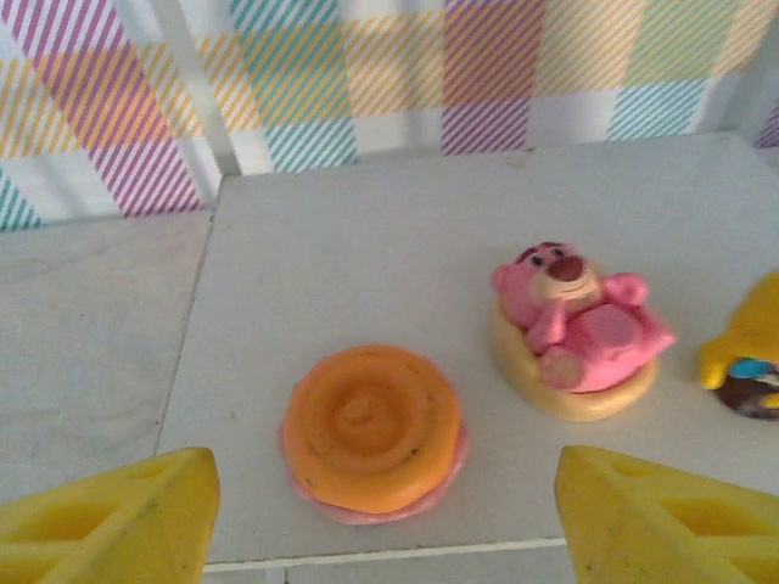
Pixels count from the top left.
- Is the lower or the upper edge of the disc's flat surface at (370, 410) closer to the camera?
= the lower edge
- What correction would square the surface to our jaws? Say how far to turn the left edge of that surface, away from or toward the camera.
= 0°
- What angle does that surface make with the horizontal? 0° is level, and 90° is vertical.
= 4°
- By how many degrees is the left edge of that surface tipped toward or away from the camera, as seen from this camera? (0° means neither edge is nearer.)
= away from the camera by 2°
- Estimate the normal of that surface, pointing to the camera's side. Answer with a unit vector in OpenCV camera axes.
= (0.01, -0.64, -0.77)
